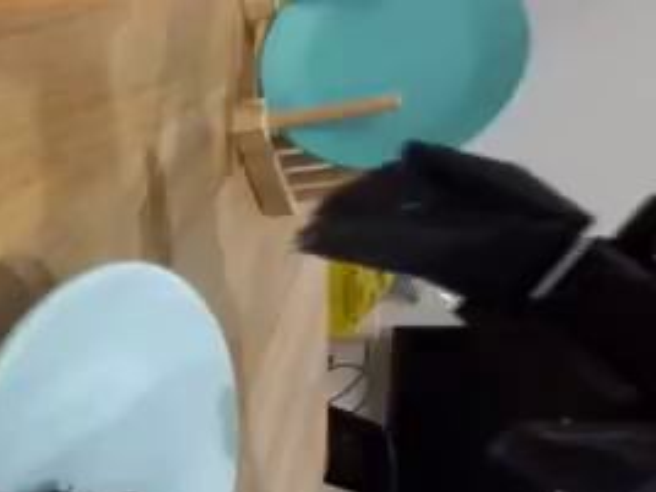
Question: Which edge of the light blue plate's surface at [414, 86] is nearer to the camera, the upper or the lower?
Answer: lower

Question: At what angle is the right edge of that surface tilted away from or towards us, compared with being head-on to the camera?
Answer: 5 degrees away

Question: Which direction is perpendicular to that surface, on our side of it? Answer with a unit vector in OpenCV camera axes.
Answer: [0.02, -0.34, -0.94]

